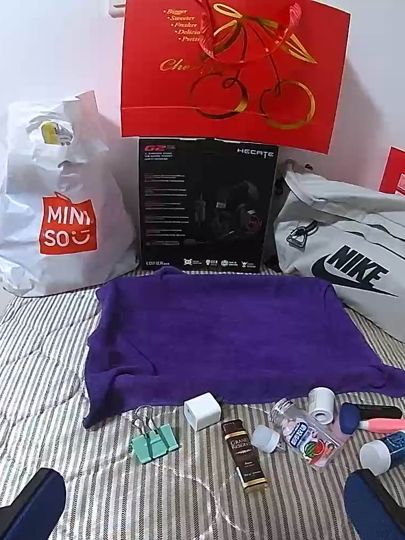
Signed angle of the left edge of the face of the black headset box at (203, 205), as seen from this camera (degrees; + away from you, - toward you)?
-3
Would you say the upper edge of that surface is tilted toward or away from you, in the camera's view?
toward
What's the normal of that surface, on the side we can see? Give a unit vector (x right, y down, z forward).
[0.05, 0.49, -0.87]
